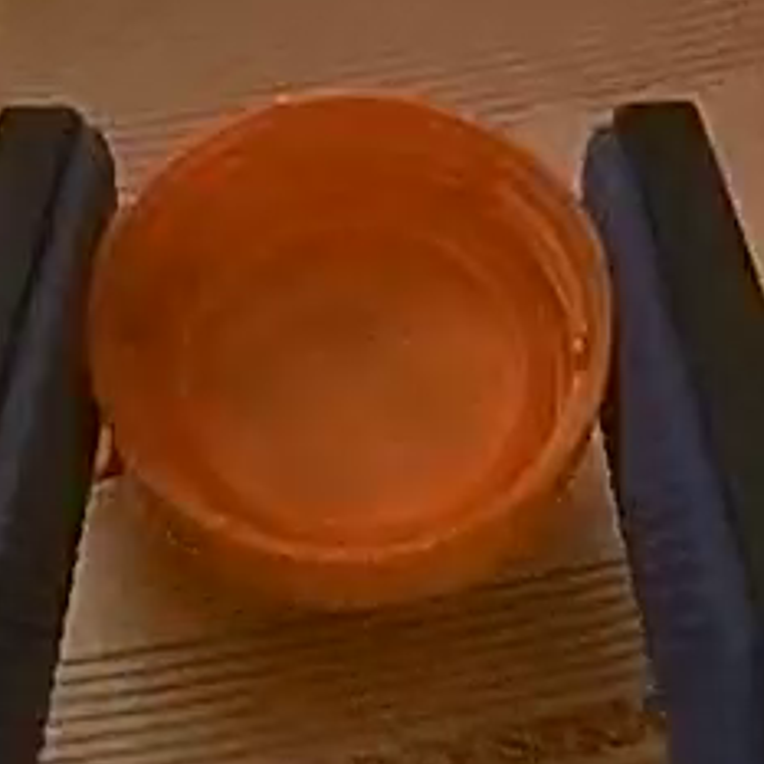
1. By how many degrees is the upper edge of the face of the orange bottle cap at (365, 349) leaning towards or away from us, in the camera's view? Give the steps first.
Normal (right, down, forward): [0.01, 0.05, -1.00]
Result: towards by 2°
